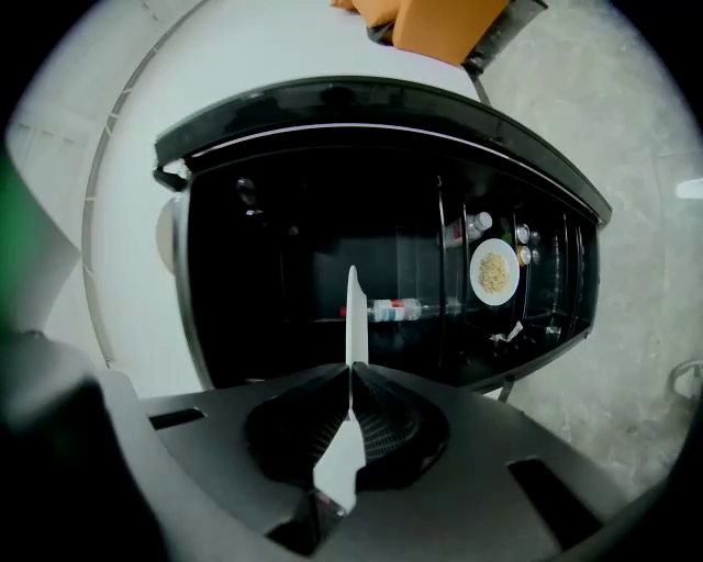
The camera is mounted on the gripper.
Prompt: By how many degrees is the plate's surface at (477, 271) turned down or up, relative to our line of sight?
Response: down by 1°

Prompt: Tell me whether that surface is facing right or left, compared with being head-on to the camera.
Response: left

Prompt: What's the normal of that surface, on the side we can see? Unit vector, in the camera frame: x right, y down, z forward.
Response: [-1.00, 0.04, -0.08]

